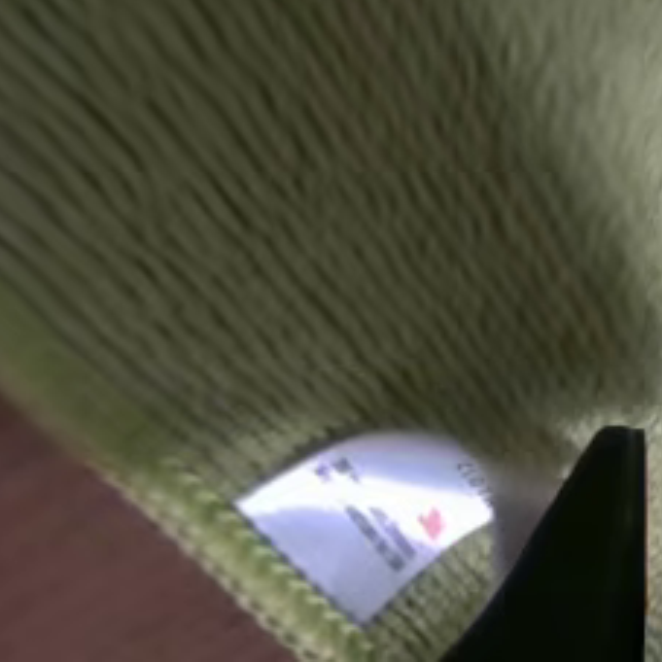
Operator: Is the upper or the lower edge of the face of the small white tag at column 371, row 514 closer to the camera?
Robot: Upper.
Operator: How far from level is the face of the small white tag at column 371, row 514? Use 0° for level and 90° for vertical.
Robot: 1 deg.
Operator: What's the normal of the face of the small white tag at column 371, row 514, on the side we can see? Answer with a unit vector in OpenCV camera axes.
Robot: [0.05, 0.58, -0.81]
